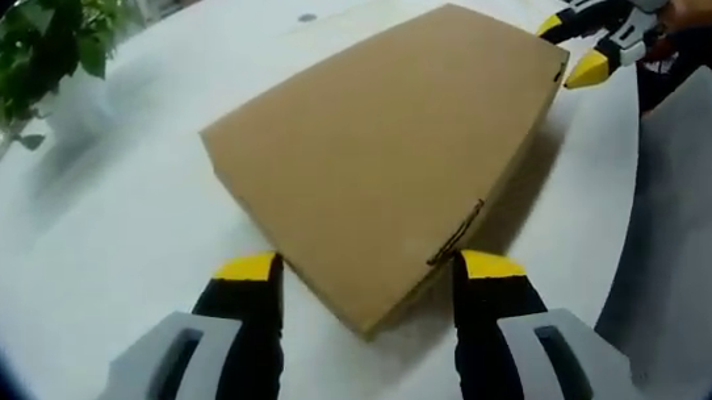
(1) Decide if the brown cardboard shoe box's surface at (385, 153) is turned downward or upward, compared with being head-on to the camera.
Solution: Up.
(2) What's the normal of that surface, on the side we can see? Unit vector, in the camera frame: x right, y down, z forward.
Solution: [-0.07, -0.50, -0.86]
